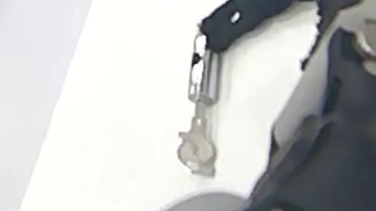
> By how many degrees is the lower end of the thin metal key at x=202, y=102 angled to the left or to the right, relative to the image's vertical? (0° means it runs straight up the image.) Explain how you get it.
Ends: lower x=195, y=174; upper x=209, y=34
Result: 6 deg left
